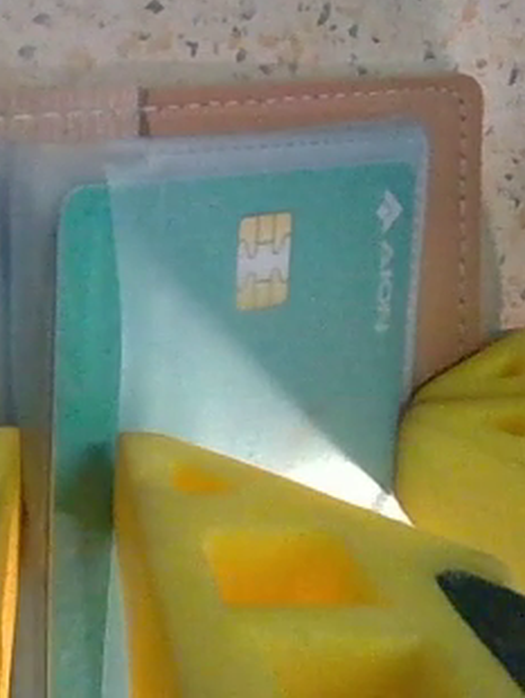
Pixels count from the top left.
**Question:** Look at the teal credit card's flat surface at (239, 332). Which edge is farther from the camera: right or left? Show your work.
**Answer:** Normal (right, down, forward): [0.66, 0.32, -0.68]
Result: right

